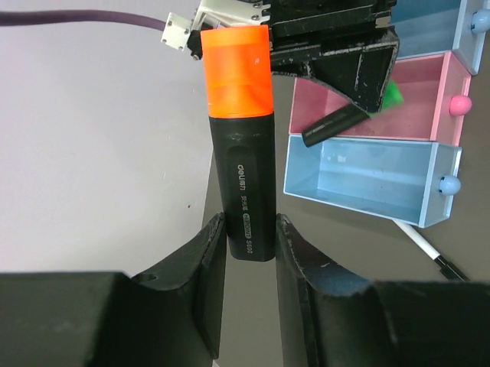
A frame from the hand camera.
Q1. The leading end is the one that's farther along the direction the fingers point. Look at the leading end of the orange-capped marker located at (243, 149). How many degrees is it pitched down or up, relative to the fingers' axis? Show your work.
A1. Ends: upper (233, 27); lower (252, 262)
Axis, lower to upper (right, down, forward): (-0.08, -0.92, -0.38)
Fingers: (0.02, -0.76, 0.65)
Result: up by 63°

